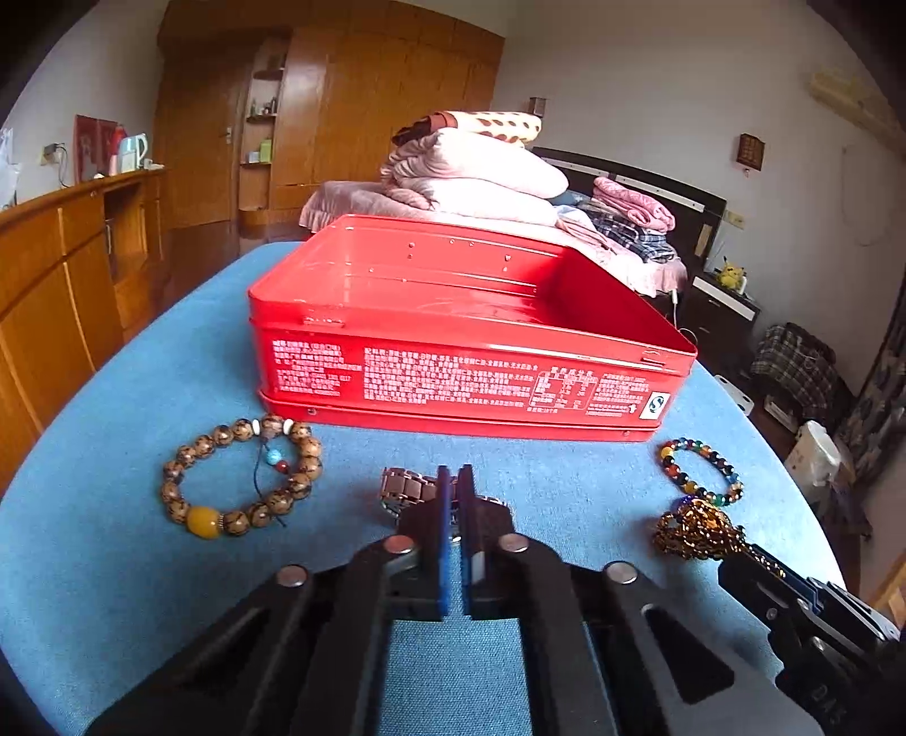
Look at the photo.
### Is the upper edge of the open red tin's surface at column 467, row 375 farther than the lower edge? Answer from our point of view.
no

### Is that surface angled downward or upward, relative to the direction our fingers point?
downward

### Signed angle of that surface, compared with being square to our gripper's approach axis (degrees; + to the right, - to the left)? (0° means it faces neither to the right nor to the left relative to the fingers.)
4

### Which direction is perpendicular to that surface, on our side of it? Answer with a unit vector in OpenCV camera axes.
x=0.07, y=0.55, z=-0.83

